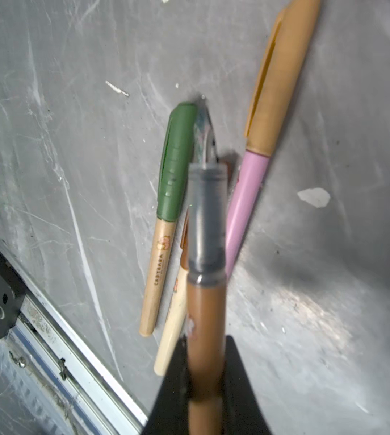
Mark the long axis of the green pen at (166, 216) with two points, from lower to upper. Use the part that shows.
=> (147, 336) and (185, 101)
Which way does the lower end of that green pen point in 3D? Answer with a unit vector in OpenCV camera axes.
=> [-0.19, 0.92, 0.35]
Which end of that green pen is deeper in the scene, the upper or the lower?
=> The lower end.
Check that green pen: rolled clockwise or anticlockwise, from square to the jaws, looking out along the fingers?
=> Clockwise.
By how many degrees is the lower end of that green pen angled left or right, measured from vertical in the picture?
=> Left by 9°.
